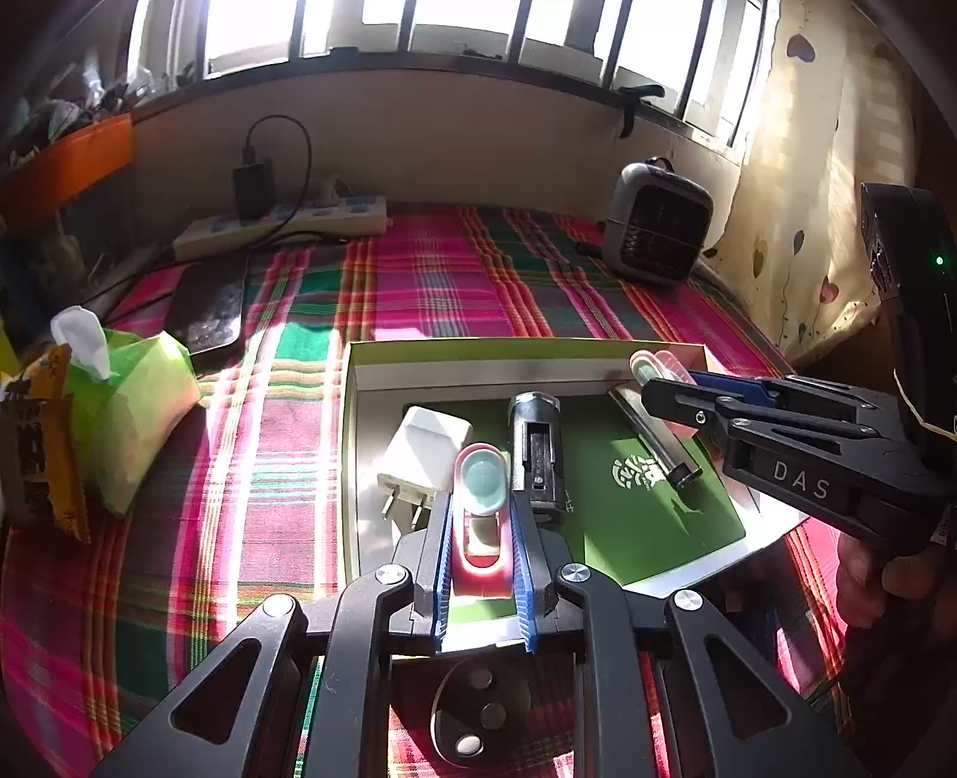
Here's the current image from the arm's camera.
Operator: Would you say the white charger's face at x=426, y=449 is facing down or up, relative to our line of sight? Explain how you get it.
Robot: Normal (right, down, forward): (0.12, -0.68, -0.73)
Result: Up.
